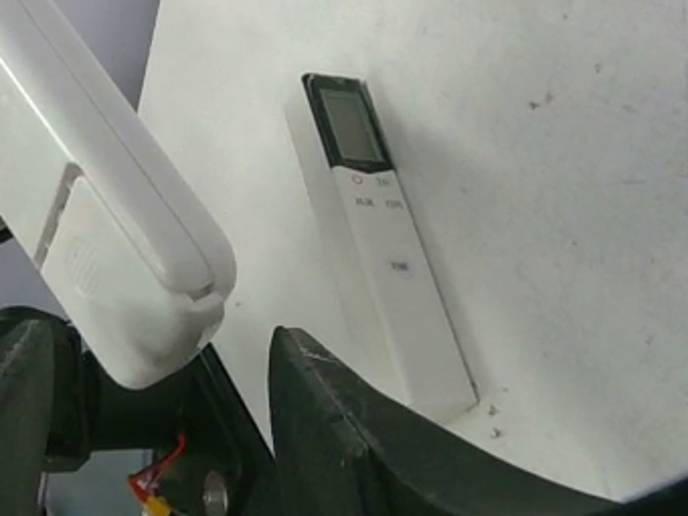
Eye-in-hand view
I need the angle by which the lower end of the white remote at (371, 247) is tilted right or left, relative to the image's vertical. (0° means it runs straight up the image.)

19° right.

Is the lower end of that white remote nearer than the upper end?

Yes.

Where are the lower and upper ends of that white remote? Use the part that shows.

(431, 426) and (312, 74)

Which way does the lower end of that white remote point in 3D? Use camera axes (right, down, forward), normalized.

[0.26, 0.86, -0.45]

